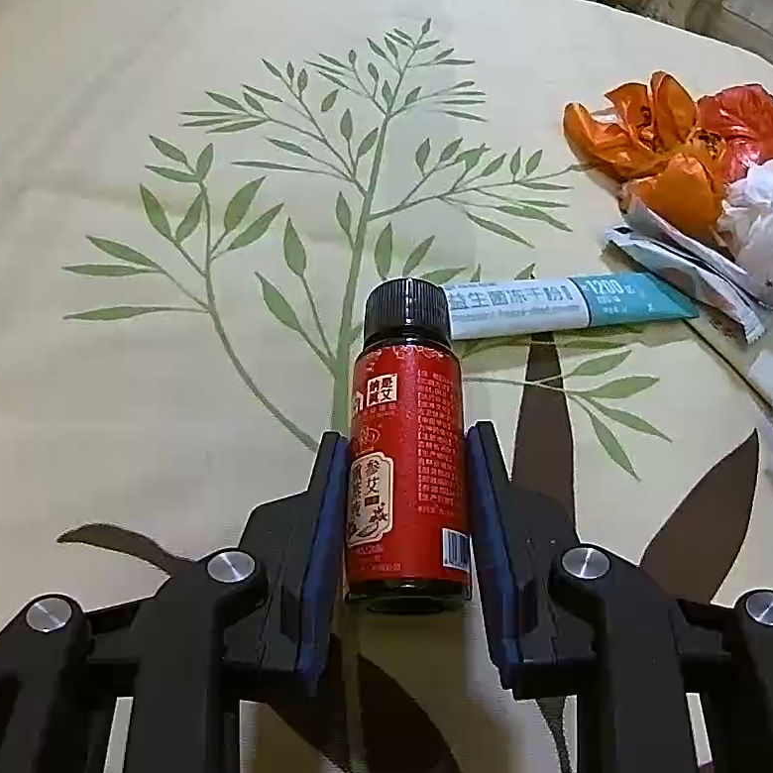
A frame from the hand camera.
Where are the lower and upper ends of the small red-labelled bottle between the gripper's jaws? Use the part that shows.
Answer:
(408, 613) and (407, 278)
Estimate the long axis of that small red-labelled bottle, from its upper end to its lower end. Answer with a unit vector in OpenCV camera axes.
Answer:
x=-0.02, y=0.86, z=-0.51
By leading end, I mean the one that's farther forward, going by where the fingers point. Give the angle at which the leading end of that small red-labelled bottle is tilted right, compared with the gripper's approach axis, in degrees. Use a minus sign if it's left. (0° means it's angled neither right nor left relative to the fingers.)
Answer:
0
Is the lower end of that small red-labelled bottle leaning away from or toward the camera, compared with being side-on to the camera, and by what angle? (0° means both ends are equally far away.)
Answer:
toward by 27 degrees
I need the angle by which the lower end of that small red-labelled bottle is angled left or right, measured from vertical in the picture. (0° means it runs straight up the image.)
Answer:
0 degrees
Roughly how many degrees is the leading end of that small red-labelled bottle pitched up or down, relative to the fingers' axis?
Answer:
up by 36 degrees
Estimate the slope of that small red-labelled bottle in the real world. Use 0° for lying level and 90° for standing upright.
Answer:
3 degrees
